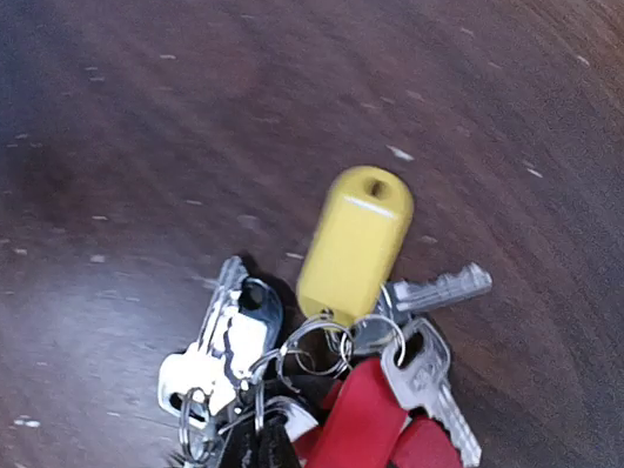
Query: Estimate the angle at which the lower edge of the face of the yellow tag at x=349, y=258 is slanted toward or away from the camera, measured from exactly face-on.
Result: 3 degrees toward.
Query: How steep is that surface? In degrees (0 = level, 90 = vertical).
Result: 6 degrees.
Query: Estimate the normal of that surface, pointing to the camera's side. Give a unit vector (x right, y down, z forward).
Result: [-0.09, -0.12, -0.99]
